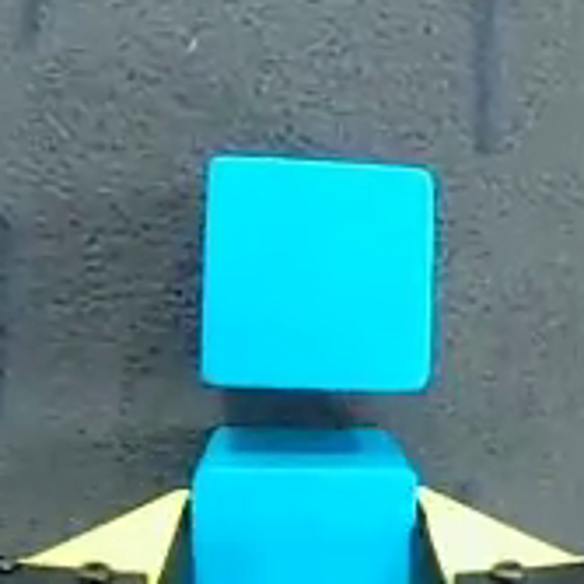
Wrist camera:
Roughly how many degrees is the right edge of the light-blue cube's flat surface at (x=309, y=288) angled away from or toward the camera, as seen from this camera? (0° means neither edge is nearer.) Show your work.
Normal (right, down, forward): x=0.06, y=0.00, z=-1.00
Result: Away from the camera by 5°

